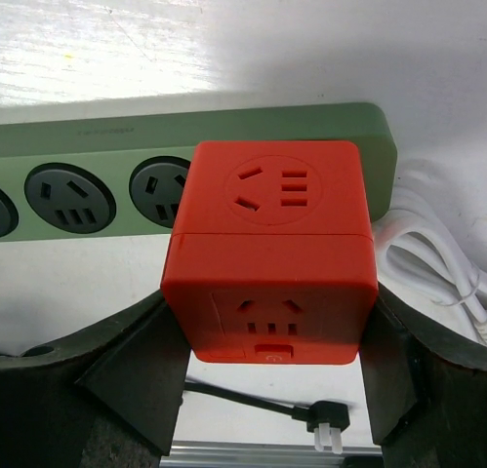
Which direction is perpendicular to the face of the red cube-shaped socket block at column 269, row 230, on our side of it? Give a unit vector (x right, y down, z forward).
x=-0.08, y=-0.54, z=-0.84
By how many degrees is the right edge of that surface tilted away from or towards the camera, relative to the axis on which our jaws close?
away by 1 degree
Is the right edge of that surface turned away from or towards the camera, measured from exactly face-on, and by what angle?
towards by 2 degrees
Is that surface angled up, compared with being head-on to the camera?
yes
